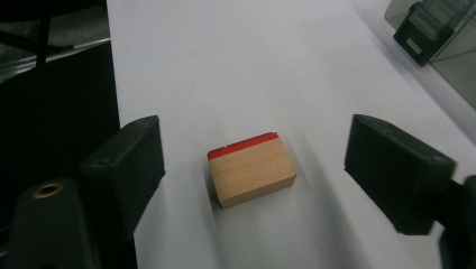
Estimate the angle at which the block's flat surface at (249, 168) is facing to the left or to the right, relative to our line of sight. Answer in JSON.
{"direction": "none", "degrees": 0}
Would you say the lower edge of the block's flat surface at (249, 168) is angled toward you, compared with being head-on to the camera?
Yes.
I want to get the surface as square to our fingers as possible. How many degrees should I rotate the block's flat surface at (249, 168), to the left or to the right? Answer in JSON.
{"turn": "right", "degrees": 5}
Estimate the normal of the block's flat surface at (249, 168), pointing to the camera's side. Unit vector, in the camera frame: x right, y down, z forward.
[-0.05, -0.44, -0.90]
